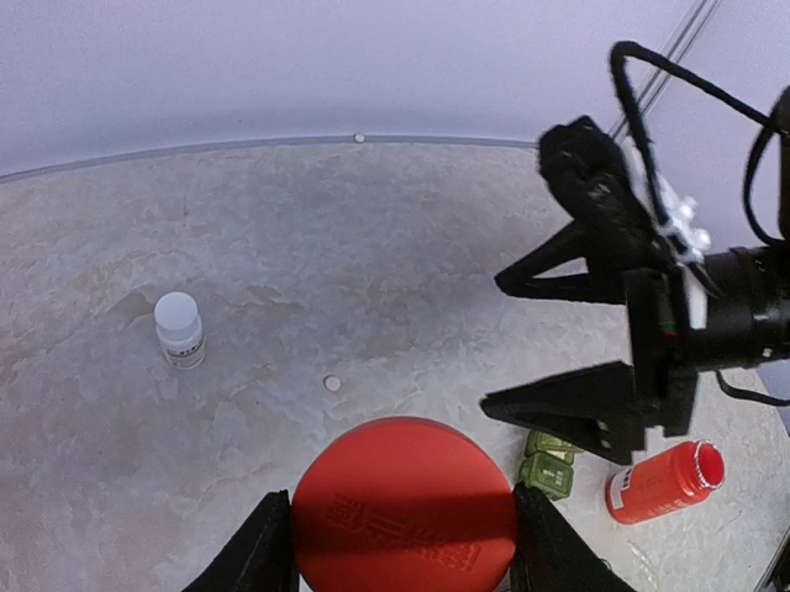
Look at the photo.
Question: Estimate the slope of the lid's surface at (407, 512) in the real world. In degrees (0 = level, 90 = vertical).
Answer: 27°

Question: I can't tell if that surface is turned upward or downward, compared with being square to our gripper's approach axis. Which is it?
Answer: up

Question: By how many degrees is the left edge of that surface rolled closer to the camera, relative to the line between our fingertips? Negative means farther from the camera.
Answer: 1

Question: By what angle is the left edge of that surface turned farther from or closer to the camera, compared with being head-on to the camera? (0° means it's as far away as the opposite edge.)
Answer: 1° closer

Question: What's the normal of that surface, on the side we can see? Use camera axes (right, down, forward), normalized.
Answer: x=-0.01, y=-0.26, z=-0.97

